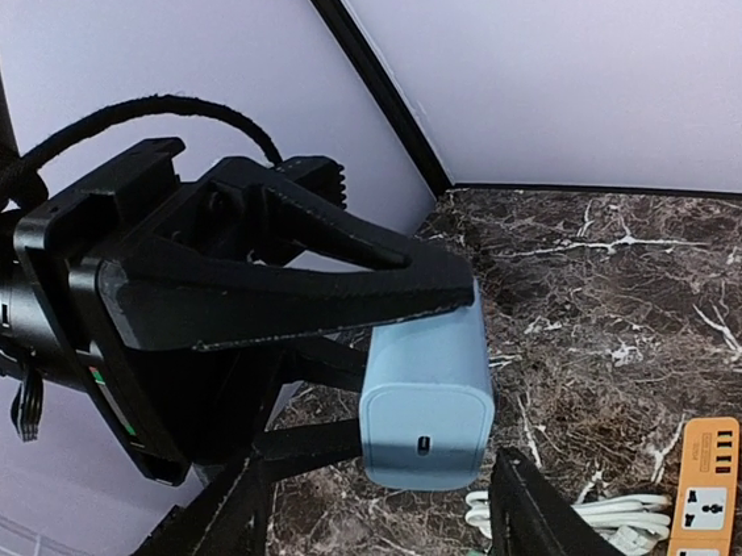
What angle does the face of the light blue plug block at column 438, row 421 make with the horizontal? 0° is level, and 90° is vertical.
67°
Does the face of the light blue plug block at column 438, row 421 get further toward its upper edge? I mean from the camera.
nope
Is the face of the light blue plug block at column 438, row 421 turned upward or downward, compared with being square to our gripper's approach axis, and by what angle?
7° up
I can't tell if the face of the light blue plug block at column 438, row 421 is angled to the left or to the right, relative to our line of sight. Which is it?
left
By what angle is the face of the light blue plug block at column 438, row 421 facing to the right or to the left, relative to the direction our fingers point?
14° left
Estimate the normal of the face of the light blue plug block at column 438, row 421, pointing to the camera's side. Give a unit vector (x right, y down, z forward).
(-0.26, 0.38, -0.89)
